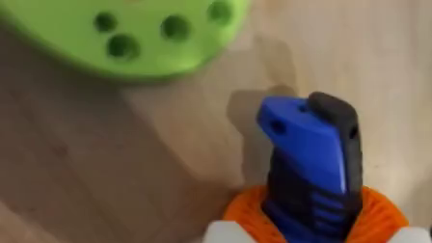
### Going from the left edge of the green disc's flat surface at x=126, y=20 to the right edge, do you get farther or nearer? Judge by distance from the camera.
farther

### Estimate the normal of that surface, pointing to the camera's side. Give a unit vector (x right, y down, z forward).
[0.51, 0.20, -0.84]

